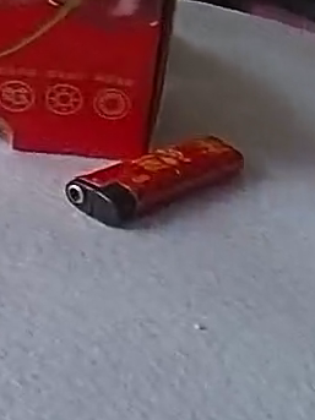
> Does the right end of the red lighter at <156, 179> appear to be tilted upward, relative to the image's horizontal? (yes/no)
yes
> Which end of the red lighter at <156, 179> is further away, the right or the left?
right
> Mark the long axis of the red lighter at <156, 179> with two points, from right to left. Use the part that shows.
<238, 149> and <75, 212>
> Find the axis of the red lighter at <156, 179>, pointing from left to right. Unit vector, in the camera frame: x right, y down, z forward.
[0.60, -0.30, 0.74]
